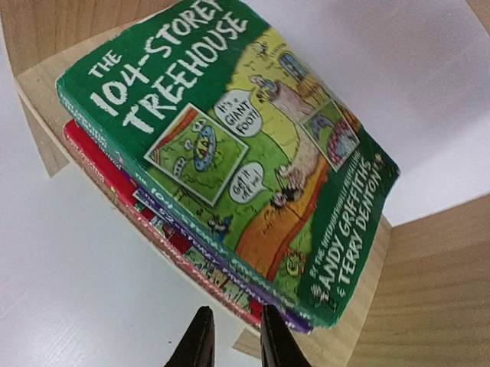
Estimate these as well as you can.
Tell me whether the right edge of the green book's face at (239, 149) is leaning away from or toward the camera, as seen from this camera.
away from the camera
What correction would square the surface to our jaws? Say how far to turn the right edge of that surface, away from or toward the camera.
turn it 24° toward the camera
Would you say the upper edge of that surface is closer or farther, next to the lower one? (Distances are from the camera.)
farther
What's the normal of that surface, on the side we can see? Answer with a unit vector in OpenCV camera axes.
x=0.42, y=-0.24, z=-0.87
